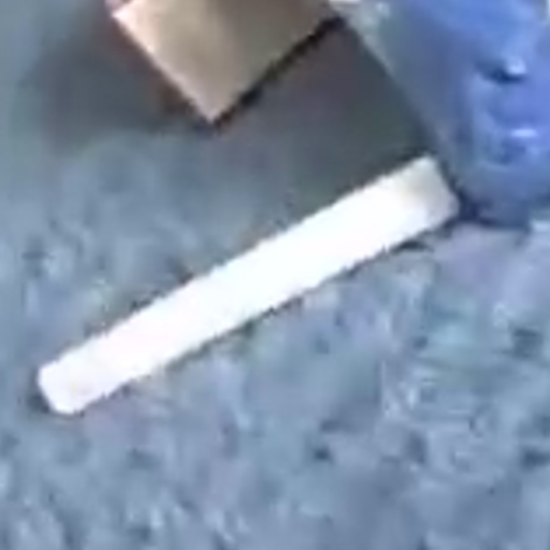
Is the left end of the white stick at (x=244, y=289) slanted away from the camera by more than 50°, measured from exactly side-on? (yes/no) no
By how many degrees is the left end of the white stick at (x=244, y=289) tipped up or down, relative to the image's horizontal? 28° down
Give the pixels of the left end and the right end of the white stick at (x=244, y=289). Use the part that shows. (x=40, y=398) and (x=452, y=183)
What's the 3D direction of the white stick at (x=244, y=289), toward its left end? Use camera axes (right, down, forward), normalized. x=-0.77, y=0.38, z=0.51
